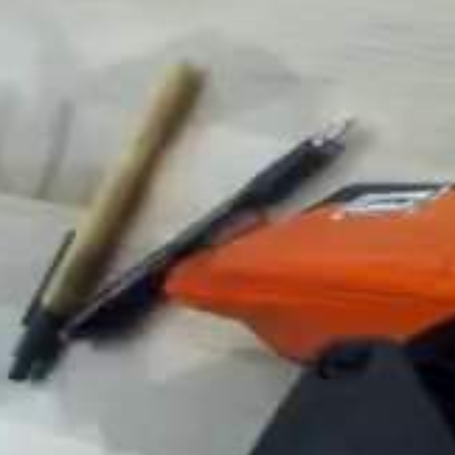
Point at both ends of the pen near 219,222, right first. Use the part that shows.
353,120 and 67,339
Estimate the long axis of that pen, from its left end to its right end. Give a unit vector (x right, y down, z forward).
(0.66, -0.60, -0.46)
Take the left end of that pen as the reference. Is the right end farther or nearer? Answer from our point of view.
nearer
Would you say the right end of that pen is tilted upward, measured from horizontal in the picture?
yes
